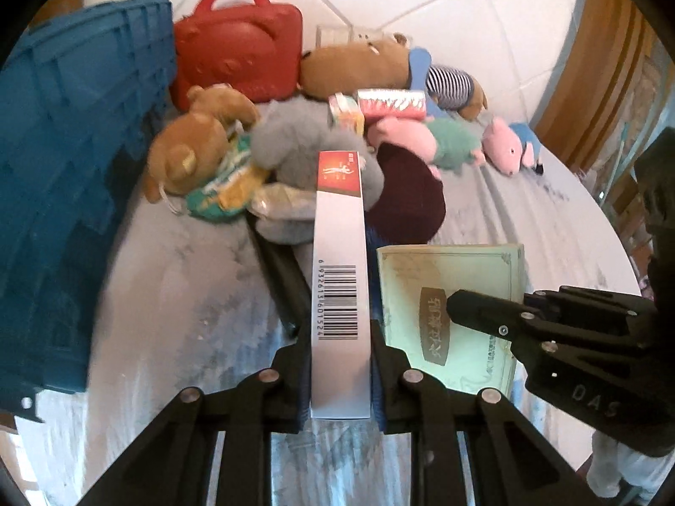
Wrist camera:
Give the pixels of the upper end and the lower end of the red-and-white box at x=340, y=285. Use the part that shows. x=336, y=151 and x=343, y=419
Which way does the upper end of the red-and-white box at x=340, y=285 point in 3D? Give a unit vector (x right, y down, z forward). (-0.02, -0.89, 0.45)
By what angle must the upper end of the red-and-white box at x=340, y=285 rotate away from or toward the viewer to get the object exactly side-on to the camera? Turn it 26 deg toward the viewer.
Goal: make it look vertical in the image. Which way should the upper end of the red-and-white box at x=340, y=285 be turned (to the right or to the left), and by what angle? Turn it 1 deg to the right.
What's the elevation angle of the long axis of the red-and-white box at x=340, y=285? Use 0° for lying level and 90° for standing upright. 7 deg.
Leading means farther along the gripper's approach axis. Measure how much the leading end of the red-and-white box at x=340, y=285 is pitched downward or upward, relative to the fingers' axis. 49 deg upward.
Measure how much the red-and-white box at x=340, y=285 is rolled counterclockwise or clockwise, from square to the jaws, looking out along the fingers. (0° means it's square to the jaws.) 1 deg counterclockwise.
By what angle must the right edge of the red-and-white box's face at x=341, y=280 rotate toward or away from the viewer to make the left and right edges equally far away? Turn it 1 deg toward the viewer.
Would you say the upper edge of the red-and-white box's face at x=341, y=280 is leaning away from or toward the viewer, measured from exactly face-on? Away from the viewer.
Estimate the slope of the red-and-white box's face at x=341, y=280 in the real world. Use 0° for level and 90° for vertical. 9 deg.
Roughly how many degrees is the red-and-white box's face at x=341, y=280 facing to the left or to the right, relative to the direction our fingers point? 1 deg to the left.
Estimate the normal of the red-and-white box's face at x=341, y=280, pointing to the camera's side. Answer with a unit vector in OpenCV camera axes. (0.01, -0.45, -0.89)
